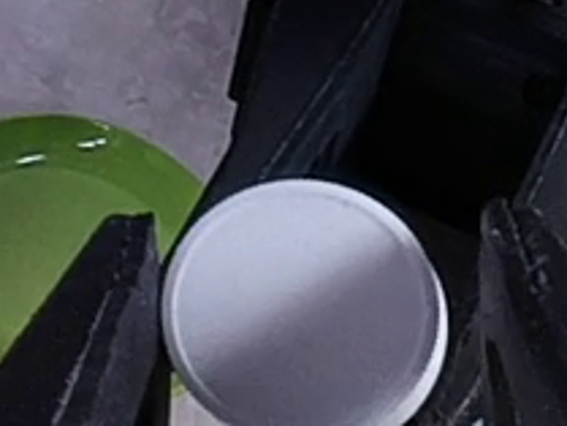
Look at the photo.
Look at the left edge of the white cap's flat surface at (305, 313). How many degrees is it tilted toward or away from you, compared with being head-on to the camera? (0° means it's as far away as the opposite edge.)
away from me by 1°
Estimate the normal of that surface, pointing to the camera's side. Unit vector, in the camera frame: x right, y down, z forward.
(-0.04, -0.10, -0.99)
